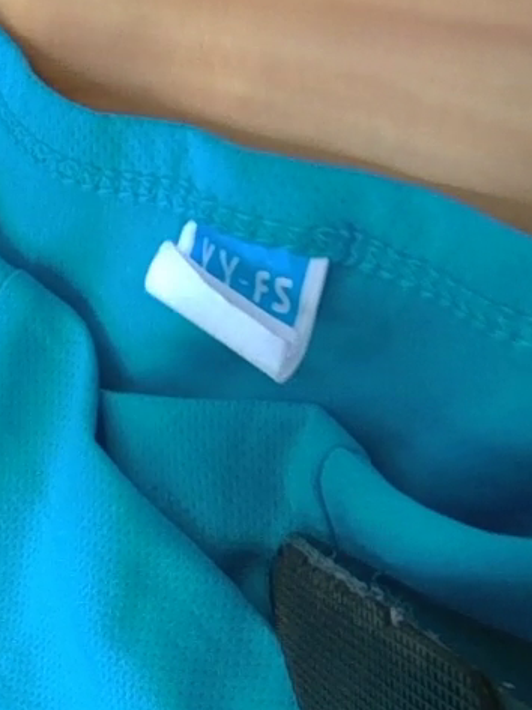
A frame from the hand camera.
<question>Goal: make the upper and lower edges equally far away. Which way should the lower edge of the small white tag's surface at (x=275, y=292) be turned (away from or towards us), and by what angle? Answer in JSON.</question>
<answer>{"turn": "away", "degrees": 7}</answer>
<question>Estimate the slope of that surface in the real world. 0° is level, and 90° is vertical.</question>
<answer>15°</answer>
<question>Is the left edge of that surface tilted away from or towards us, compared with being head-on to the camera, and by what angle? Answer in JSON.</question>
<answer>{"direction": "away", "degrees": 24}</answer>
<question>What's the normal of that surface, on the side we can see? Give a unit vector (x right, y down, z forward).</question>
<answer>(-0.40, -0.05, -0.91)</answer>
